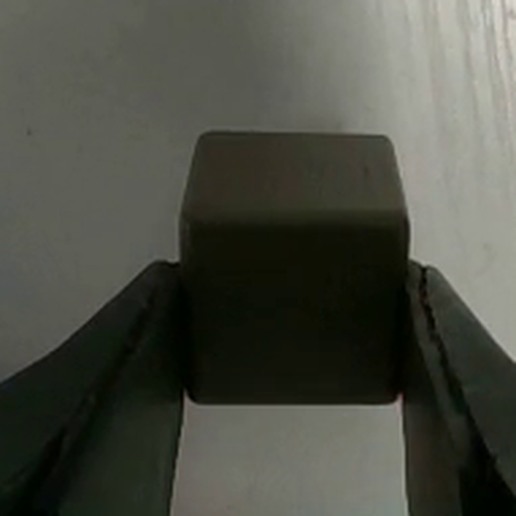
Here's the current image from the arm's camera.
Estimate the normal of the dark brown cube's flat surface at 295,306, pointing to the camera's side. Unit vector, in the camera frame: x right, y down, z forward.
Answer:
(0.03, 0.43, -0.90)
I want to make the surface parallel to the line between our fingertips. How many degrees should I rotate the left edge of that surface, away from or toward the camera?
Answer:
turn it away from the camera by 6 degrees
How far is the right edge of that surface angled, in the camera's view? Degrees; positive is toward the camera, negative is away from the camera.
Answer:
-4
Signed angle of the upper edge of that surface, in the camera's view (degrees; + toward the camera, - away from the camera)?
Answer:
28
